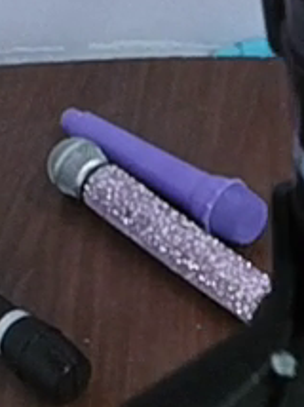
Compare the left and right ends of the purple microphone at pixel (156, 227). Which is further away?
Left
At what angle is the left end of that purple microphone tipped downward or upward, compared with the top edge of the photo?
Up by 36 degrees
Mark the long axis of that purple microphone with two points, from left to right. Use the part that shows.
(53, 149) and (261, 303)
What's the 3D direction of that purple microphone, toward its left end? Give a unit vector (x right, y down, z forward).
x=-0.70, y=-0.50, z=0.52
